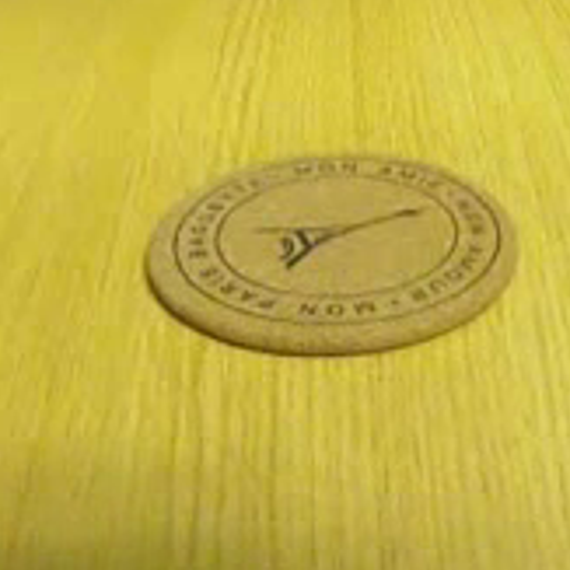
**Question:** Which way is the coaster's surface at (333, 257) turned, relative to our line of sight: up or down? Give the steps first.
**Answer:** Normal (right, down, forward): [-0.07, -0.81, -0.58]
Result: Up

